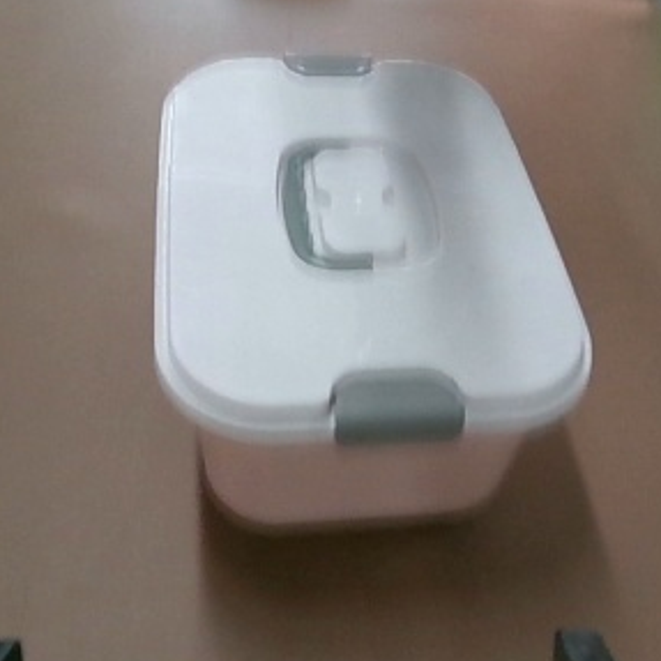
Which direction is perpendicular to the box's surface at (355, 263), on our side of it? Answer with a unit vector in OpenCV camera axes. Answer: x=0.08, y=-0.66, z=-0.75
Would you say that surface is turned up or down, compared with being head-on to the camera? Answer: up
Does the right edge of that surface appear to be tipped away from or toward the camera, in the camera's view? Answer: away
